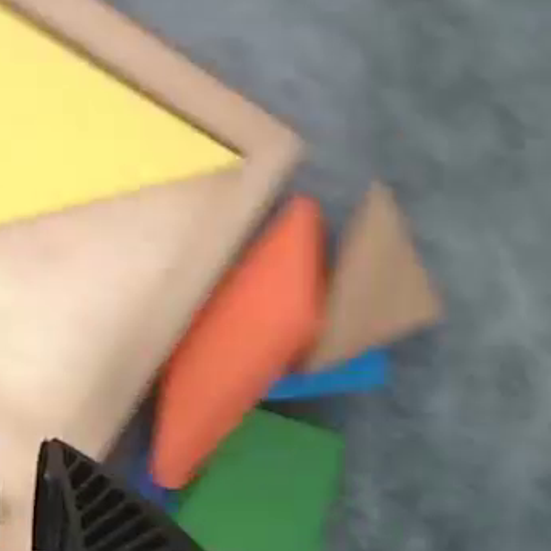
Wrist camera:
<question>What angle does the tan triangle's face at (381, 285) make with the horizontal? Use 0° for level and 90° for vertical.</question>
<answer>11 degrees</answer>
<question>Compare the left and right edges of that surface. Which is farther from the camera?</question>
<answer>Right</answer>
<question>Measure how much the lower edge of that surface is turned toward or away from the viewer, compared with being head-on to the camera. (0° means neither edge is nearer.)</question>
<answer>5 degrees away</answer>
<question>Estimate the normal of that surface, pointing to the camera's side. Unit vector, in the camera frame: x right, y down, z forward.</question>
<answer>x=0.51, y=0.06, z=-0.86</answer>
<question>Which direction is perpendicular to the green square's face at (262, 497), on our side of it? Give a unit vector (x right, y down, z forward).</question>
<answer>x=0.44, y=-0.11, z=-0.89</answer>
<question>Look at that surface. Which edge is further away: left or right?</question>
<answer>Right</answer>
